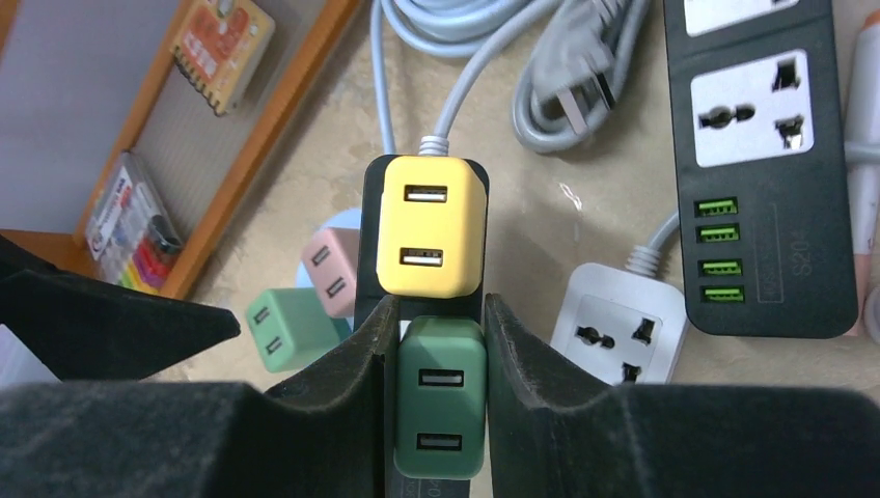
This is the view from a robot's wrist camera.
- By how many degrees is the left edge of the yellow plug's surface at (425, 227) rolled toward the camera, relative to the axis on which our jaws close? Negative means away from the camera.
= -5
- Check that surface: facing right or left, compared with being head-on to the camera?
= Left
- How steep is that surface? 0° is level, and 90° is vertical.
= 26°
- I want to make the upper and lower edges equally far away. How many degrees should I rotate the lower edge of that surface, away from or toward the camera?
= Turn it 4° away from the camera
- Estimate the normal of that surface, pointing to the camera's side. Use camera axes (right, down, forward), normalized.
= (-0.11, -0.02, -0.99)
